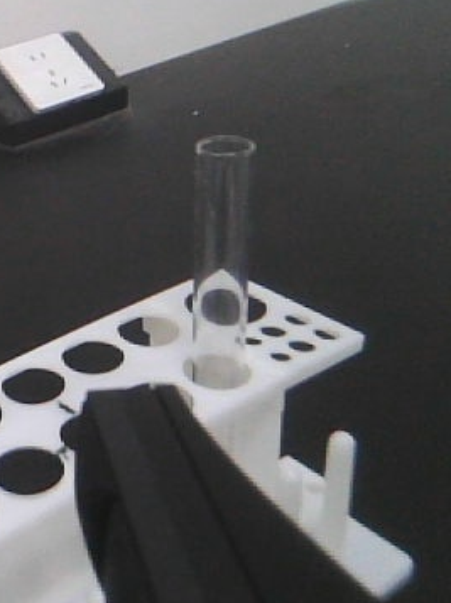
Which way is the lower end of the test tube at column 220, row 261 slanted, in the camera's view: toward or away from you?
away
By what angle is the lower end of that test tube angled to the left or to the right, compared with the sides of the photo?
0°
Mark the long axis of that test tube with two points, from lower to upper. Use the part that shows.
column 221, row 388 and column 220, row 135
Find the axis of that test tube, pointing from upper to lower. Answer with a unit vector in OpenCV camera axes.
x=-0.01, y=0.84, z=0.55
